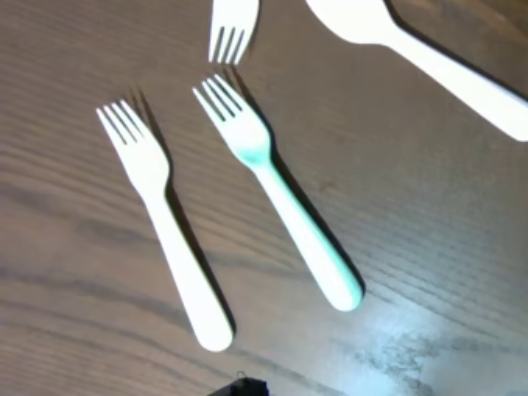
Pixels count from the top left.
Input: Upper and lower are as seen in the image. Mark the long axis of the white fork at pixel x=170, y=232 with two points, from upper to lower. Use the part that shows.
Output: x=117, y=102 and x=219, y=350
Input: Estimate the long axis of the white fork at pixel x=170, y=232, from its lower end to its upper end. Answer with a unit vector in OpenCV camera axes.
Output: [-0.32, -0.94, 0.07]
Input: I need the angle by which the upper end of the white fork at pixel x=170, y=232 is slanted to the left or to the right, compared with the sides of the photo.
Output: 22 deg left
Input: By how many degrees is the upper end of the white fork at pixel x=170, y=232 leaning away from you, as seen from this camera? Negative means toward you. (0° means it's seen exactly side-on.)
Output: 4
